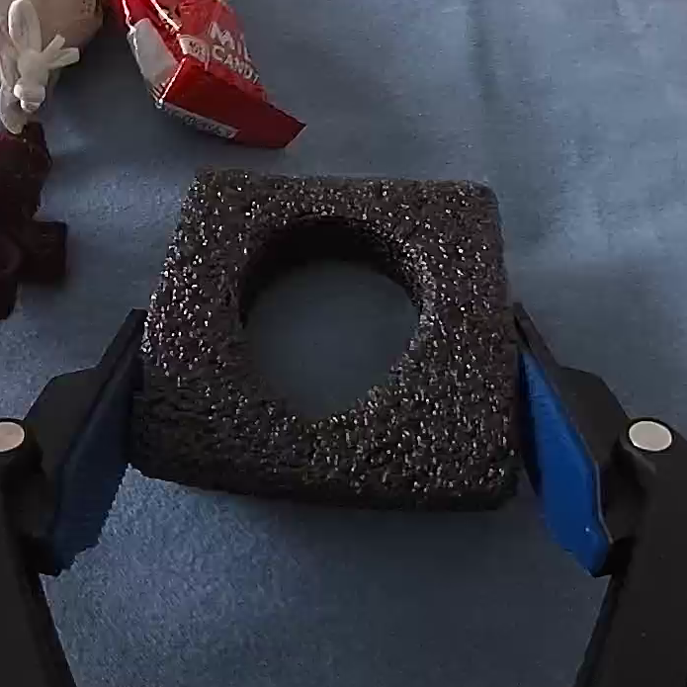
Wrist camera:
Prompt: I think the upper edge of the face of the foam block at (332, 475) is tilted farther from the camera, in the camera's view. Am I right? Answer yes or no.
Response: Yes.

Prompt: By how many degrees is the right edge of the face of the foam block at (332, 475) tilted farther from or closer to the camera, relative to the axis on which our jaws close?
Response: 3 deg closer to the camera.

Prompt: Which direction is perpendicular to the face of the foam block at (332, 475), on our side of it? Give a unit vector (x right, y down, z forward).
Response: x=-0.02, y=-0.47, z=-0.88

